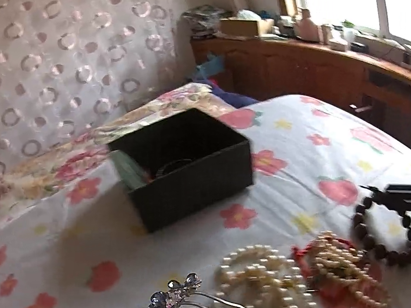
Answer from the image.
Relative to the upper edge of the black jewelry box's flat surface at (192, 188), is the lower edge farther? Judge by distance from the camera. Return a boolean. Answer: True
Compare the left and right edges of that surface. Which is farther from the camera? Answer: The right edge.
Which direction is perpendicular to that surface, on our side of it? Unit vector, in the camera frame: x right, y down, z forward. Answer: [0.46, 0.41, -0.79]
